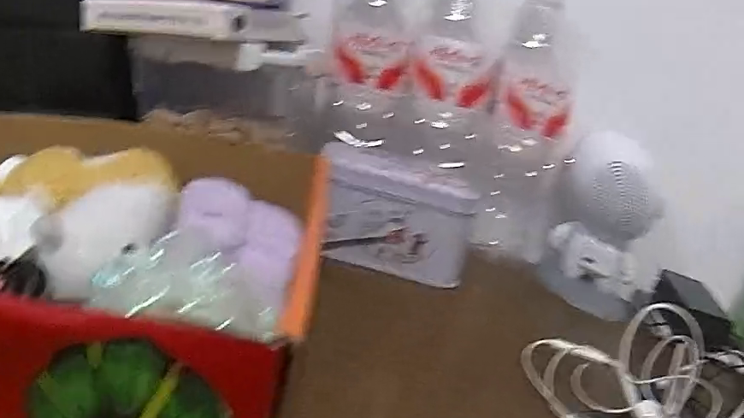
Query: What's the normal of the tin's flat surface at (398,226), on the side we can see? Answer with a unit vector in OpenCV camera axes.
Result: x=0.04, y=0.21, z=-0.98
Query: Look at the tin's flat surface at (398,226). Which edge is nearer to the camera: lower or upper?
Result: the upper edge
